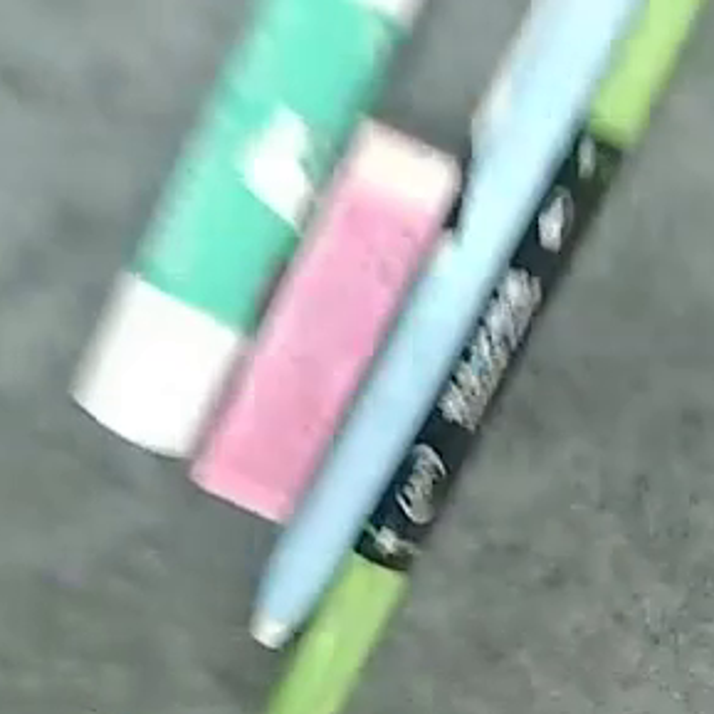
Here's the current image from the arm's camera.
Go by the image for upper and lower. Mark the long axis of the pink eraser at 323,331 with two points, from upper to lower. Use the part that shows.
418,140 and 236,504
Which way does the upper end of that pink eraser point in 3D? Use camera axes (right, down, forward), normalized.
(0.46, -0.89, -0.06)
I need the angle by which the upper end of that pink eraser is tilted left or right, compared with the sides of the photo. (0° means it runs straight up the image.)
27° right
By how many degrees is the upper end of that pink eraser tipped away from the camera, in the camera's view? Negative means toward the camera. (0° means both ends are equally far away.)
-3
